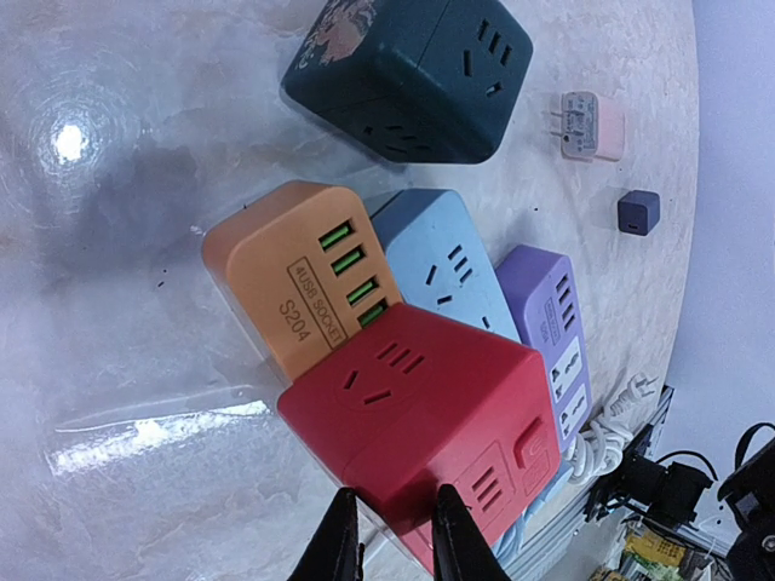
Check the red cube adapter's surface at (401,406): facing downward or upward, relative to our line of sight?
up
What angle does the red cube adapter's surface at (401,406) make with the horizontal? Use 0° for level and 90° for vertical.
89 deg
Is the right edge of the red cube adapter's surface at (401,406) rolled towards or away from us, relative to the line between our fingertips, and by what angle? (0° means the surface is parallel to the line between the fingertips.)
towards by 20 deg
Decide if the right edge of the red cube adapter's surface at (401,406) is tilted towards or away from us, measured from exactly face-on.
towards
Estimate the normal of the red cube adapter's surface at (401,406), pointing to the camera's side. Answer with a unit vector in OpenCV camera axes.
x=-0.36, y=-0.76, z=-0.54
